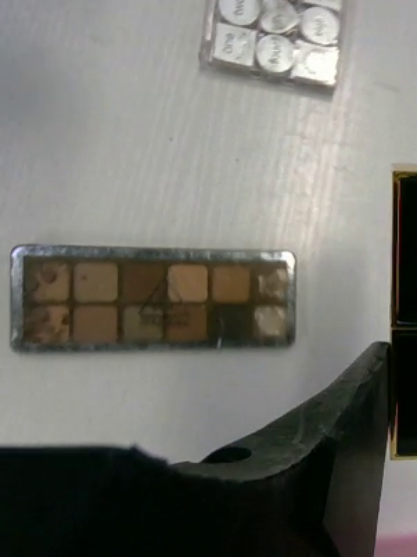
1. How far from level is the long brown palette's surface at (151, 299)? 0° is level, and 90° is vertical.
2 deg
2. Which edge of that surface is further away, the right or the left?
left
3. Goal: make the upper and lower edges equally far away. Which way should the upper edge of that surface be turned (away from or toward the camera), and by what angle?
0 deg
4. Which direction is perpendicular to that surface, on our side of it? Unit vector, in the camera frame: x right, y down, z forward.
[-0.12, -0.04, -0.99]
